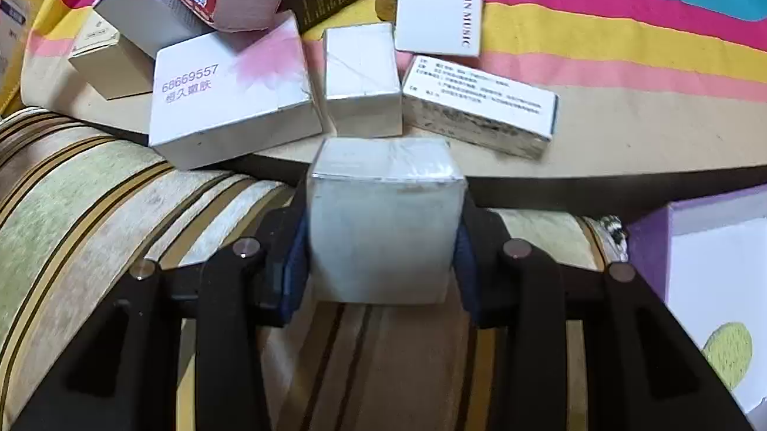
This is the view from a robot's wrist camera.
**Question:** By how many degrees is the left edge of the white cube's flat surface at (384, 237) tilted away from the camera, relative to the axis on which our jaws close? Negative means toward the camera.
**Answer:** 2

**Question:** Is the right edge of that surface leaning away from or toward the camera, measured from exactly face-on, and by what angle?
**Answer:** Toward the camera by 2°.

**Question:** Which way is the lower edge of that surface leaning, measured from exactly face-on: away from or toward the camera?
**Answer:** Away from the camera.

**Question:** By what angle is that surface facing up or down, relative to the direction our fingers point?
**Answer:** Up by 9°.

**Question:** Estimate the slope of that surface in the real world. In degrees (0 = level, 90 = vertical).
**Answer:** 41°.

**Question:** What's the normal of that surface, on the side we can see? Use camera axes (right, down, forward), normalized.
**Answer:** [-0.03, 0.45, -0.89]

